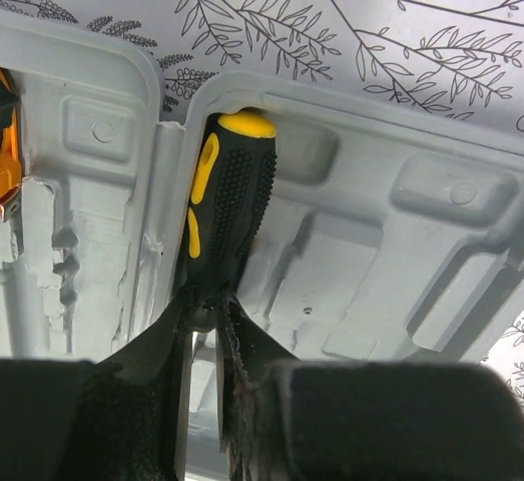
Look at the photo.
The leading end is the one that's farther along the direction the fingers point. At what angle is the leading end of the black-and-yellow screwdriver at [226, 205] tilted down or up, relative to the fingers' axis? Up by 73 degrees.
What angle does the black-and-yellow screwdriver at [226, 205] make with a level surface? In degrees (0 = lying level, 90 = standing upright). 3 degrees.
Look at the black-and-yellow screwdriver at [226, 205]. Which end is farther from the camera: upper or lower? The lower end.
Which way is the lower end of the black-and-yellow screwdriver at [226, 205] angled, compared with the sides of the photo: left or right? Left.
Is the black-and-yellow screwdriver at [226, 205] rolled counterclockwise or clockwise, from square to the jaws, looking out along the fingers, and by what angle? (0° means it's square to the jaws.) Clockwise by 10 degrees.
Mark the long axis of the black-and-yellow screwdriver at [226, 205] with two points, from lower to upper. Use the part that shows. [206, 295] and [247, 111]
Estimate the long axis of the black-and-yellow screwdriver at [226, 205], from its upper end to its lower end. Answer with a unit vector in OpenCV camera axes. [-0.24, 0.83, 0.50]
